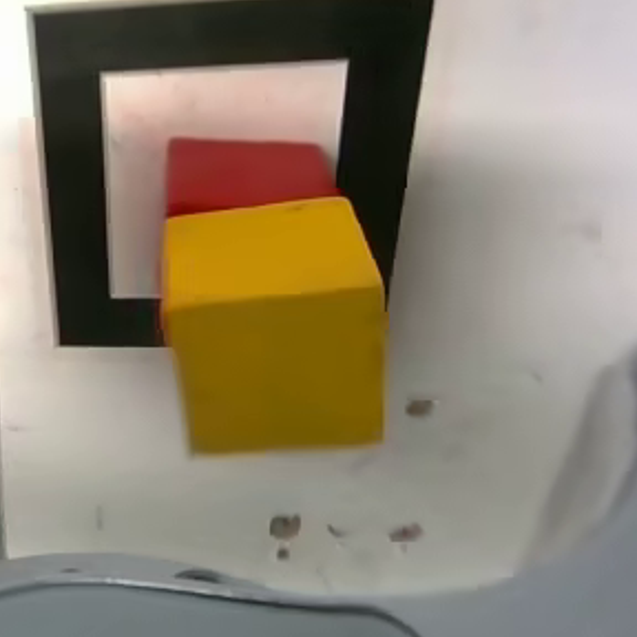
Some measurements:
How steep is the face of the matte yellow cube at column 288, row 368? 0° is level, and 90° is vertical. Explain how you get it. Normal (right, down, forward): x=0.16, y=0.54, z=-0.83
Up: x=0.14, y=0.55, z=-0.82
Result: 1 degree
